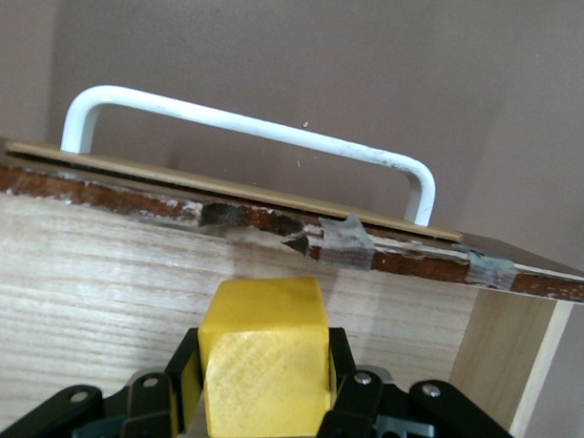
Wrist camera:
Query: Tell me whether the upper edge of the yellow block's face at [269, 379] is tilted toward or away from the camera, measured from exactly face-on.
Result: Toward the camera.
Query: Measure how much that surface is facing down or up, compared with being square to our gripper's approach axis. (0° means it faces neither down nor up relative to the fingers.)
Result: Down by 3°.
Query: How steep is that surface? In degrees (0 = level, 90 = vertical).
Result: 10°.
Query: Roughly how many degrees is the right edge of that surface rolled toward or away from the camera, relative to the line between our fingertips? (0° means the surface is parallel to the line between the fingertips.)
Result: 0°.
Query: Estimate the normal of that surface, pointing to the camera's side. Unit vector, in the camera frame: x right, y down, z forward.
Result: [0.01, 0.18, -0.98]
